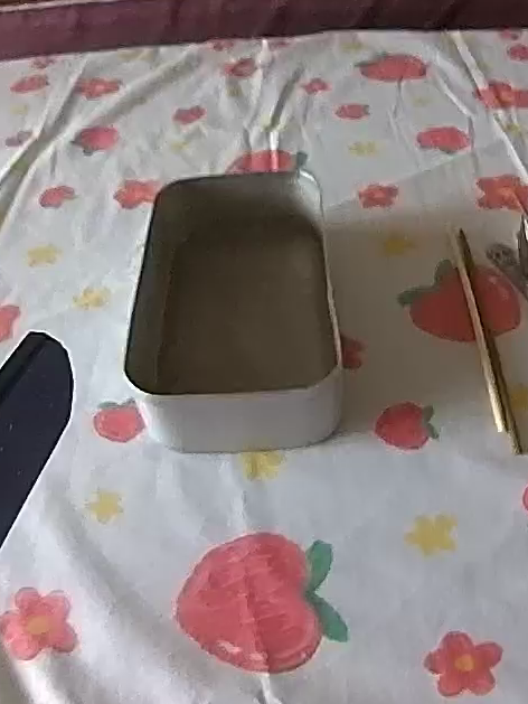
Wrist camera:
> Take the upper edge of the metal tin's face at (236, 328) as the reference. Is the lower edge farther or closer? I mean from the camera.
closer
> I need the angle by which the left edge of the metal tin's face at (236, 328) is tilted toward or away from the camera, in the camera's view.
away from the camera by 9°
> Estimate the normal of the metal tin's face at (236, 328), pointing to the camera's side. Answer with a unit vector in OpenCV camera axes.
x=-0.09, y=-0.66, z=-0.75
